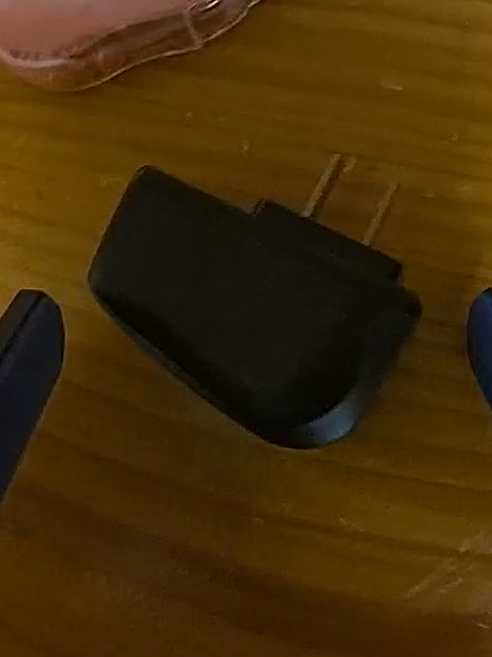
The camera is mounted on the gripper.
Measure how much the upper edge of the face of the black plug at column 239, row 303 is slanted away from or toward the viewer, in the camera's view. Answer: Away by 10 degrees.
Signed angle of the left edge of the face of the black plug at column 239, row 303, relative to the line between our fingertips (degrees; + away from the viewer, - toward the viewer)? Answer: 14
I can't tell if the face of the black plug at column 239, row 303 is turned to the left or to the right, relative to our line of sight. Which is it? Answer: Left.
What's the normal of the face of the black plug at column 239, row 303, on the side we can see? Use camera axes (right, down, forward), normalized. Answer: (-0.27, -0.13, -0.95)
